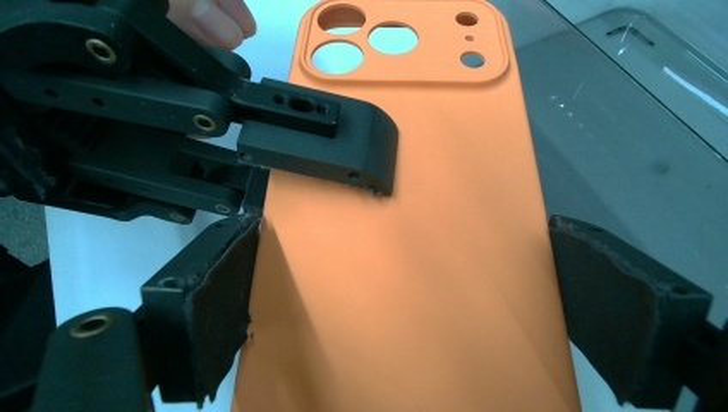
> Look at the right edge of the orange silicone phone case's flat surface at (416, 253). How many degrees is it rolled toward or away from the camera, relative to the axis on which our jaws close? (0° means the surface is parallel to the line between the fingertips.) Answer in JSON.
{"direction": "toward", "degrees": 3}
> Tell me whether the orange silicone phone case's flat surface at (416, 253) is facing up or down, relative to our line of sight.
up
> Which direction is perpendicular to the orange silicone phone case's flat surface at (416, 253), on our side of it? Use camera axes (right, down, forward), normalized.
(-0.05, -0.42, -0.91)
